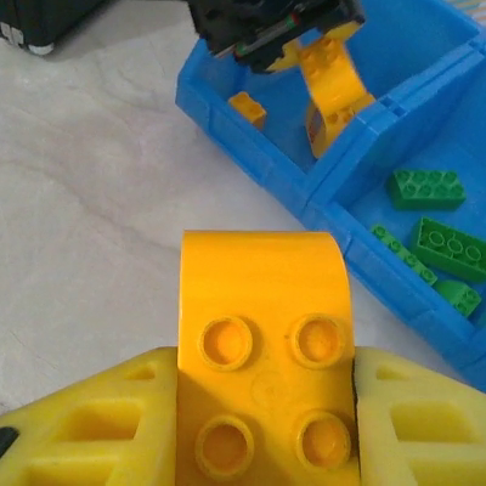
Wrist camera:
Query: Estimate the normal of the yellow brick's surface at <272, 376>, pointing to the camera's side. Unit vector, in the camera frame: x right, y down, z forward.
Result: x=0.12, y=-0.22, z=-0.97
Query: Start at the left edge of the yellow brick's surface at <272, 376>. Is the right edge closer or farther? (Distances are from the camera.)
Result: farther
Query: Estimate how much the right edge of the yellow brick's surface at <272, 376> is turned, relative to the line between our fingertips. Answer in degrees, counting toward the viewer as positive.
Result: -9
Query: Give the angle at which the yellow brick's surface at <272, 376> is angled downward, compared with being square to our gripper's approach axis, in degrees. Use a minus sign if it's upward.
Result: -45
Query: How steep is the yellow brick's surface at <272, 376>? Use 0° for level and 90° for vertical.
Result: 18 degrees
